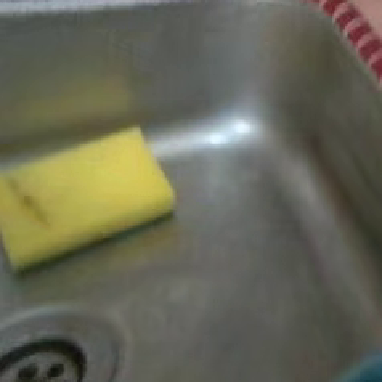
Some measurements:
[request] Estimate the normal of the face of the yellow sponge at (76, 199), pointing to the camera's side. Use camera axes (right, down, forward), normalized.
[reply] [-0.01, -0.46, -0.89]
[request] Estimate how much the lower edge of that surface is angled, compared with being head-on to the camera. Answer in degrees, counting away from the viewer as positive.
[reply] -28
